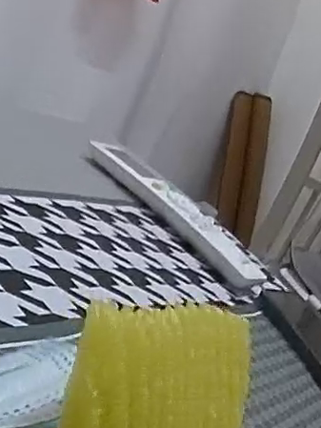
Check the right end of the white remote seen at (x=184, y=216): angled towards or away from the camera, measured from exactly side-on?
Towards the camera
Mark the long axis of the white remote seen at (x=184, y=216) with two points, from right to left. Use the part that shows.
(x=269, y=299) and (x=91, y=141)
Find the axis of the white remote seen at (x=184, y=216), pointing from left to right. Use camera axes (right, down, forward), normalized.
x=0.70, y=0.56, z=-0.44
